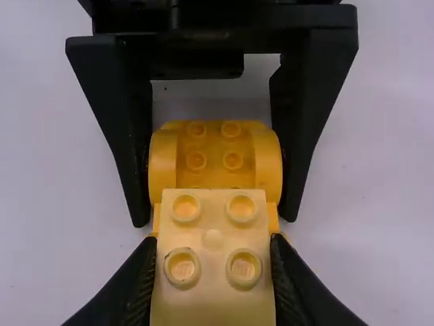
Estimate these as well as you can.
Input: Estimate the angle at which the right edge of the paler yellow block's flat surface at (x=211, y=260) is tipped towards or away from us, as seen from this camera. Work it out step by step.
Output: Normal (right, down, forward): x=-0.01, y=-0.33, z=-0.94
Result: 2° towards
